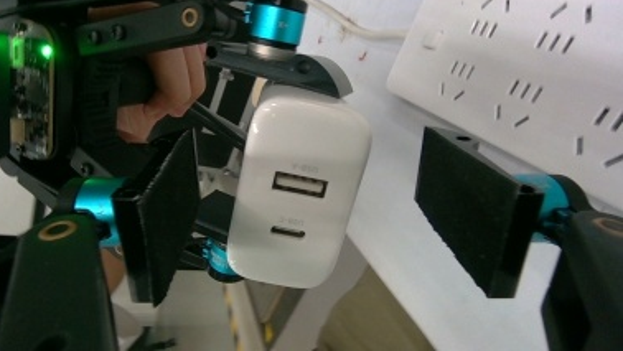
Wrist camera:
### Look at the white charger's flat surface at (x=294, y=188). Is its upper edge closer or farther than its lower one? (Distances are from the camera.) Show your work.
Normal (right, down, forward): (0.05, 0.28, -0.96)
Result: closer

